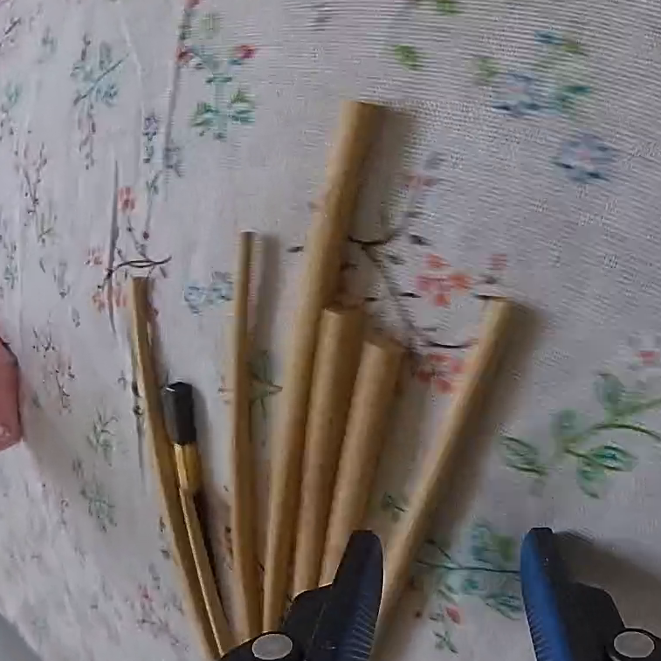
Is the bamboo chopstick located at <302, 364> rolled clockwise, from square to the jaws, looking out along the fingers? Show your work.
Ends: lower <269, 631>; upper <361, 102>
Axis, upper to lower (right, down, forward): x=-0.18, y=0.92, z=0.35
Fingers: x=0.22, y=-0.12, z=0.97
Result: yep
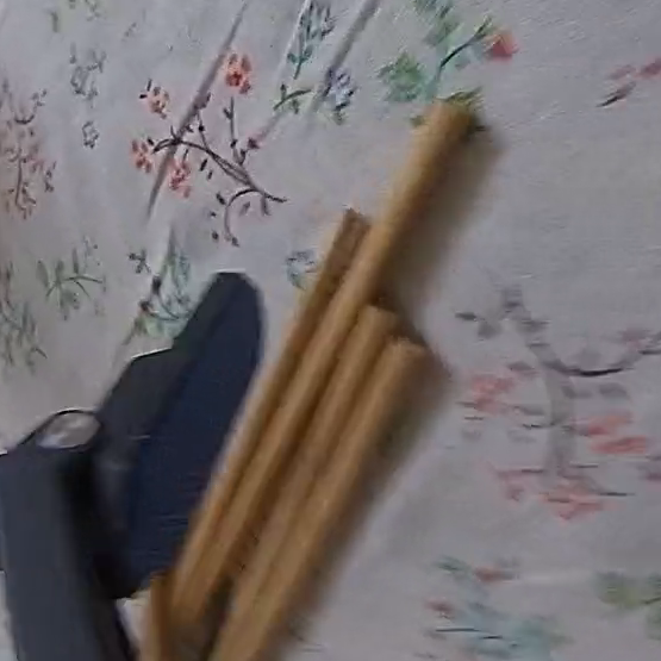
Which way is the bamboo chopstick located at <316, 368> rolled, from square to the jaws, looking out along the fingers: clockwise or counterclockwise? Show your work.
Ends: upper <454, 99>; lower <183, 632>
Axis, lower to upper (right, down, forward): x=0.38, y=-0.74, z=-0.56
Fingers: x=0.18, y=-0.55, z=0.81
Result: clockwise
